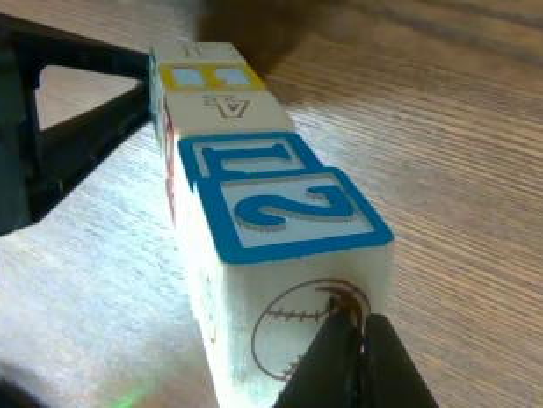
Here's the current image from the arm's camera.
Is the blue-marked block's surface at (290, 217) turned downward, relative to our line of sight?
No
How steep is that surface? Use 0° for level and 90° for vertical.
88 deg
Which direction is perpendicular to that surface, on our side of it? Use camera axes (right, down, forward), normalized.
x=-0.01, y=-0.87, z=-0.49
